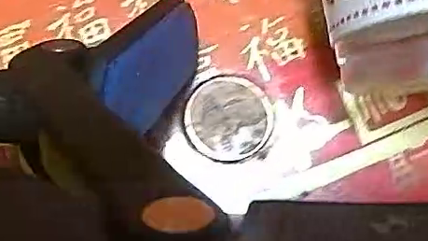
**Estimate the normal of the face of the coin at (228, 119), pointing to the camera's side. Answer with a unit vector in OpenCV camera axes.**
[0.02, -0.12, -0.99]

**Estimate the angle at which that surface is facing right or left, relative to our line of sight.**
Right by 2 deg

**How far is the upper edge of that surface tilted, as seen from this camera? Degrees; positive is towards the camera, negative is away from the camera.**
-7

